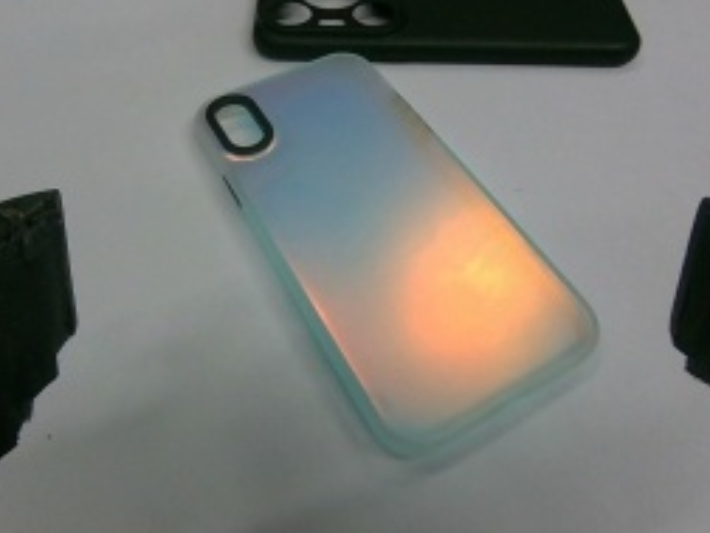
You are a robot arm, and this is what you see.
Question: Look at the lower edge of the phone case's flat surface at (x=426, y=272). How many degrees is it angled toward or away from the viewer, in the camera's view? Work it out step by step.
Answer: Normal (right, down, forward): [0.08, -0.45, -0.89]
Result: 27 deg toward

